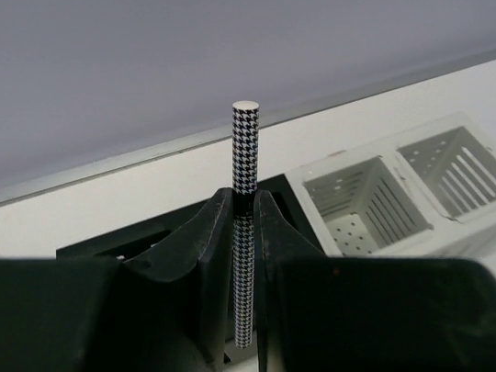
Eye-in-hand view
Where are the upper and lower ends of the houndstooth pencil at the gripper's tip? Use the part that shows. [246, 101] and [242, 347]
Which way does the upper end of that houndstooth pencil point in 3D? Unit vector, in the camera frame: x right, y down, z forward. (0.02, -0.86, -0.50)
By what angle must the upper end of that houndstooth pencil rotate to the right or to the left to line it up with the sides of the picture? turn it left by 1 deg
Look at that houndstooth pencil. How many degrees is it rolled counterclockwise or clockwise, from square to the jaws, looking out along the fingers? CW by 2 deg
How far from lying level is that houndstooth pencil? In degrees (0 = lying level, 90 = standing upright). 62 deg
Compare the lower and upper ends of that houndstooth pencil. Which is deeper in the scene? lower
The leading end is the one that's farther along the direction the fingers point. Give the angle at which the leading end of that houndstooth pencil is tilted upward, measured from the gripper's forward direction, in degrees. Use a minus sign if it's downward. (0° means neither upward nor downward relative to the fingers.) 65
